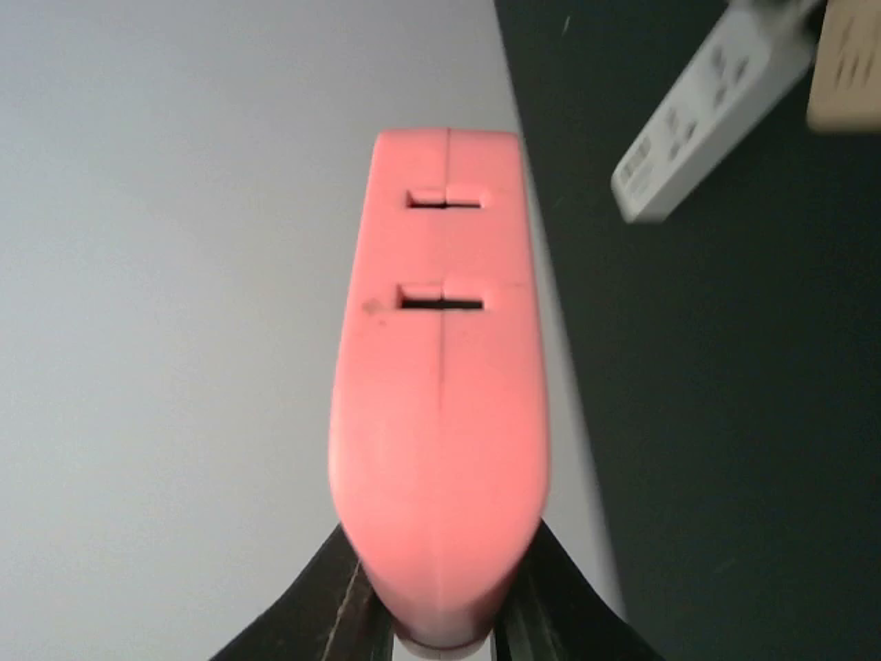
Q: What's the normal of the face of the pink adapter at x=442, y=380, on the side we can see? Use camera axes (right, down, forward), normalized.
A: [0.03, -0.52, -0.85]
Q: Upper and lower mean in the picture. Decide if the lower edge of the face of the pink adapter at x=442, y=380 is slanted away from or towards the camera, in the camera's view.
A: Towards.
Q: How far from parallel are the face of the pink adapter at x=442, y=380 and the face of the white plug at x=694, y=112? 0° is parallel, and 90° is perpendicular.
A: 83°.
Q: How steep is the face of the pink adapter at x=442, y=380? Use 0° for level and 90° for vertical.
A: 83°.
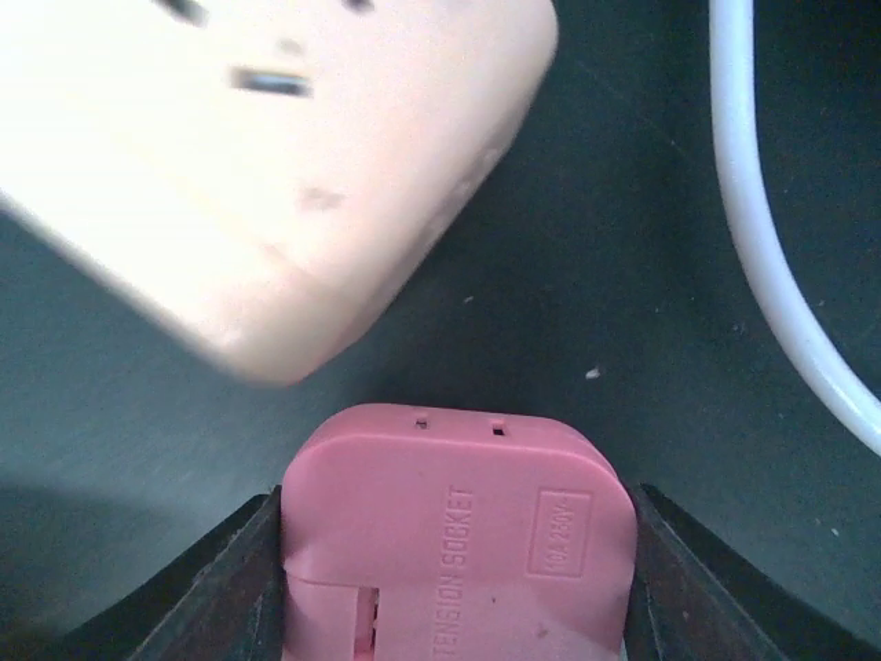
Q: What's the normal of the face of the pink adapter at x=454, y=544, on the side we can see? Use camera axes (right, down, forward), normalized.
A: [0.01, 0.10, -0.99]
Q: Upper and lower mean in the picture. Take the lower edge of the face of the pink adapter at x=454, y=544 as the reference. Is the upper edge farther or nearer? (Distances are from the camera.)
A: Nearer.
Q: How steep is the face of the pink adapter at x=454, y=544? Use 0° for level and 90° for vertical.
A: 1°.
